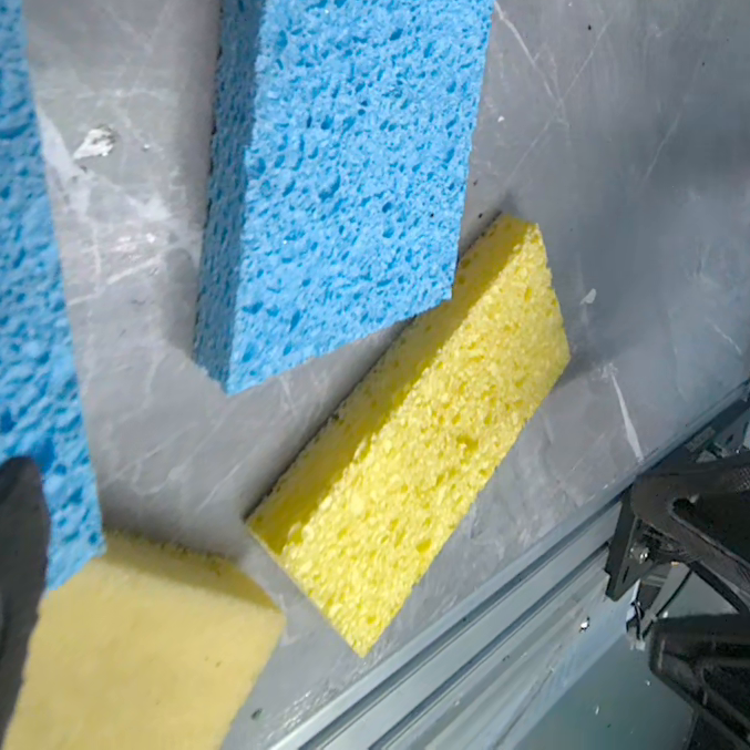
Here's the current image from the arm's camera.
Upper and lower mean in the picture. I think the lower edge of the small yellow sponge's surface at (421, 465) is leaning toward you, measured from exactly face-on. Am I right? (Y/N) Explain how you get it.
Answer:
Normal (right, down, forward): (0.68, 0.48, -0.56)
Result: N
